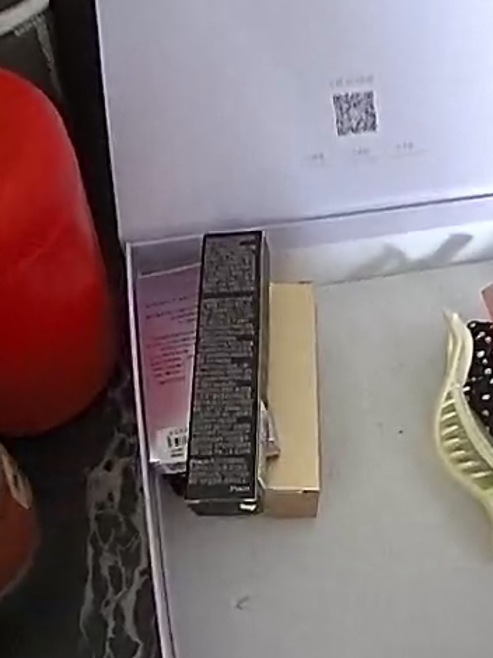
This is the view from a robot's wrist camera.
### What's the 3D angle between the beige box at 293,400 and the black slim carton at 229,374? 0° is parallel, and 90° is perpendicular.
1°

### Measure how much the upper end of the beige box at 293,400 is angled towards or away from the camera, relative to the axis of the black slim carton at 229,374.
0°

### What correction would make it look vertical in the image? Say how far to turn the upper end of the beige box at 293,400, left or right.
turn it right by 1°

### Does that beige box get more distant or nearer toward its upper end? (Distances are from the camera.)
more distant

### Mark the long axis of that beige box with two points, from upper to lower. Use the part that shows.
291,282 and 294,518

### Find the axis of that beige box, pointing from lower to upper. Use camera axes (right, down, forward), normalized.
x=0.02, y=-0.87, z=0.49

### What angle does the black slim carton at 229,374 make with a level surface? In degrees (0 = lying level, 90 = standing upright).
0°

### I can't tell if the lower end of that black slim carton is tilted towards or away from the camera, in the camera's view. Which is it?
towards

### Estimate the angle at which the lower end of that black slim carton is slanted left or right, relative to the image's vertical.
left by 3°

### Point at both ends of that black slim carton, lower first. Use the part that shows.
221,517 and 237,231

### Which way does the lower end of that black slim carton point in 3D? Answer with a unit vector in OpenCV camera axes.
x=-0.04, y=0.87, z=-0.48

